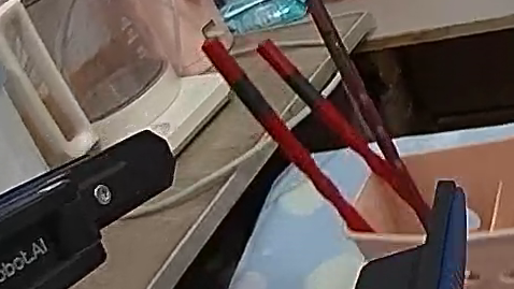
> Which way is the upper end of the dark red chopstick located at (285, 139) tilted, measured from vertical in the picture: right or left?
left
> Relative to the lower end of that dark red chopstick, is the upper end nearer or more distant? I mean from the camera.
nearer
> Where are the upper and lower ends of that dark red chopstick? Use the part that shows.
(206, 38) and (368, 236)
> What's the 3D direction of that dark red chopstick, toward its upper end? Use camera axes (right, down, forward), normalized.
[-0.62, -0.73, -0.28]
